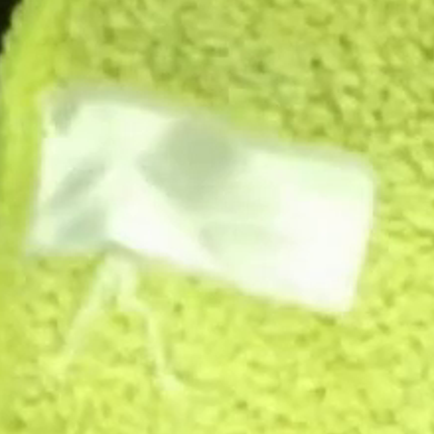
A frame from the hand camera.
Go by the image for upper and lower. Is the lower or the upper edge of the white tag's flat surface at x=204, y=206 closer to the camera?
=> upper
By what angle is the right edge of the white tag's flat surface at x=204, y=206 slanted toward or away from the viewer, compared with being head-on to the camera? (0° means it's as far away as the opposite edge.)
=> 1° away
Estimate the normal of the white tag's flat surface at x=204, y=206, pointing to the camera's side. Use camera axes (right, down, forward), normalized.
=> (0.03, 0.28, -0.96)
